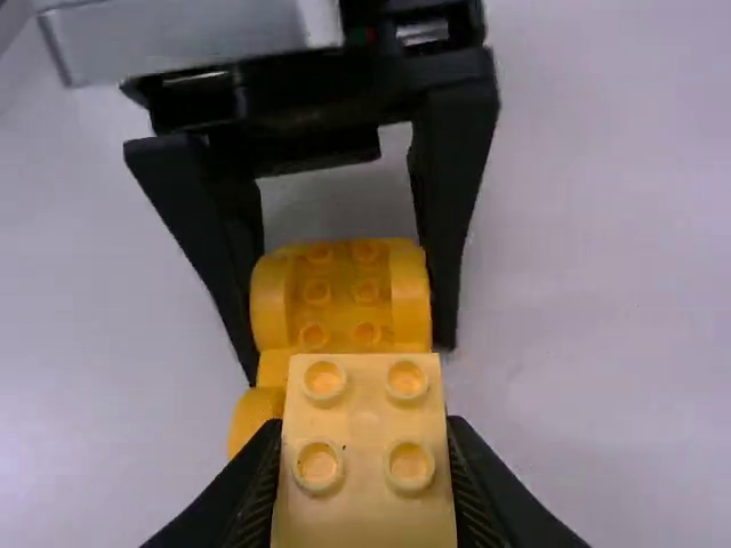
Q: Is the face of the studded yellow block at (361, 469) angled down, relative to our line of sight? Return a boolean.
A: false
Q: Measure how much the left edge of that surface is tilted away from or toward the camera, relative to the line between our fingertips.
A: 1° away
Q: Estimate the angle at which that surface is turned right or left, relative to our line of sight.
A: 2° left
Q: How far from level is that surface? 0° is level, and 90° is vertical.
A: 5°
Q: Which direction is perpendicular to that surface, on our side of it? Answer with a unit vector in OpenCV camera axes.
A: (-0.03, -0.57, -0.82)
